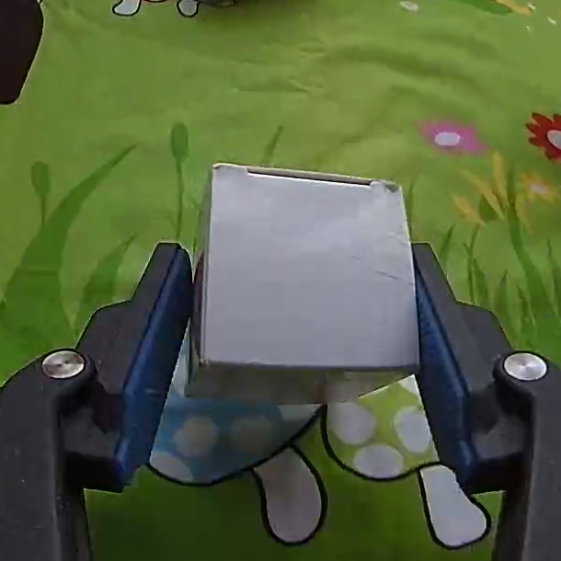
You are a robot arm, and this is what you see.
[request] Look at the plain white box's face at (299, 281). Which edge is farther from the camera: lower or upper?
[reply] The upper edge.
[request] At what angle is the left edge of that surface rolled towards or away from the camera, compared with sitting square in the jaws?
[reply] Towards the camera by 11 deg.
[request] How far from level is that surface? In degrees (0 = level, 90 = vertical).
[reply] 9 deg.
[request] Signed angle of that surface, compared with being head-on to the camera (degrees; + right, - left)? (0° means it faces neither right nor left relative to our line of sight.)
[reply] 13
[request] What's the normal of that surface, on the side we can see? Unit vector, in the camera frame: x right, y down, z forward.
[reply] [0.19, -0.32, -0.93]
